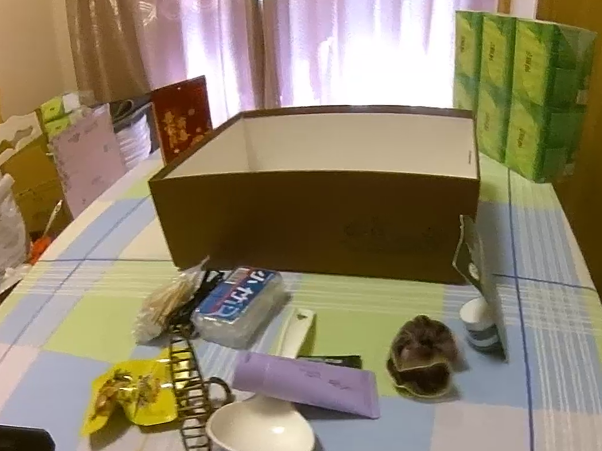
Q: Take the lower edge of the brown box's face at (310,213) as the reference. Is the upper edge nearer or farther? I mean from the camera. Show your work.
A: Normal (right, down, forward): x=-0.30, y=0.51, z=-0.80
Result: nearer
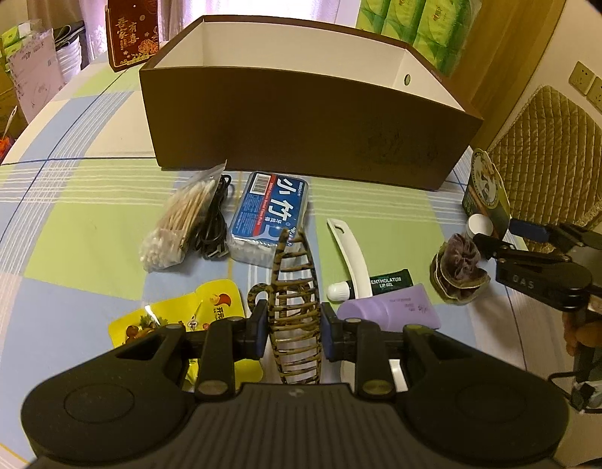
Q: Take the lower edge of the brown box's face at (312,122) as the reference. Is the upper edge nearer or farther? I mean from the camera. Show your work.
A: Normal (right, down, forward): x=0.04, y=0.83, z=-0.55
Result: nearer
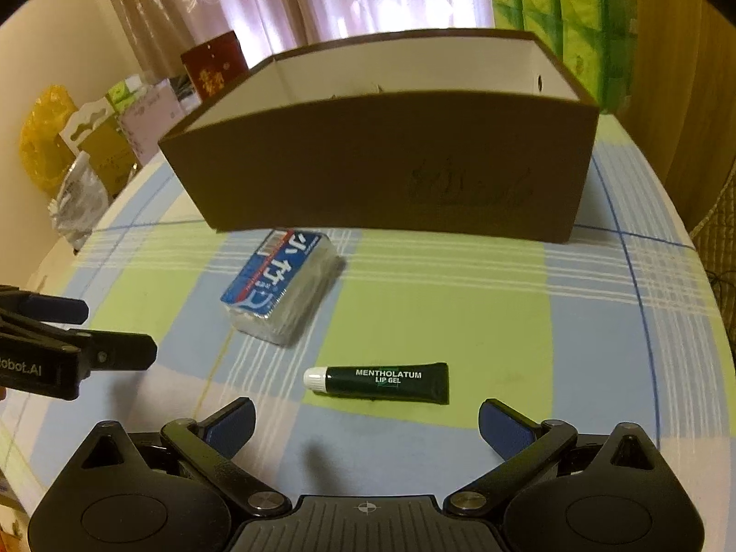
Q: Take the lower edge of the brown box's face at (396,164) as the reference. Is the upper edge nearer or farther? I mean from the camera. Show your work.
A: Normal (right, down, forward): x=-0.24, y=0.78, z=-0.58
Result: nearer
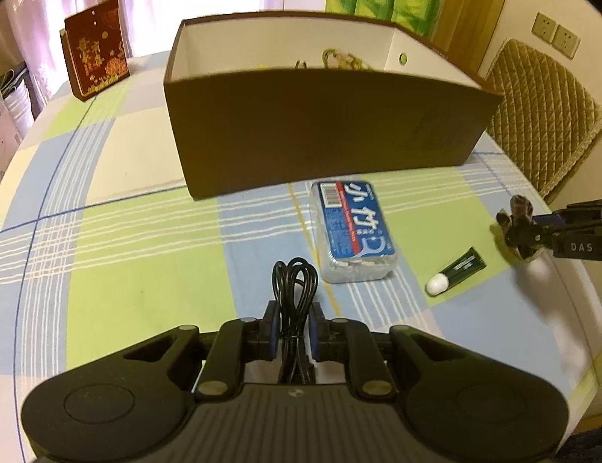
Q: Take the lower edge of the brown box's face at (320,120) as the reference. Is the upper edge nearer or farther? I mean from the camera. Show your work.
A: Normal (right, down, forward): x=0.28, y=0.81, z=-0.51
Result: nearer
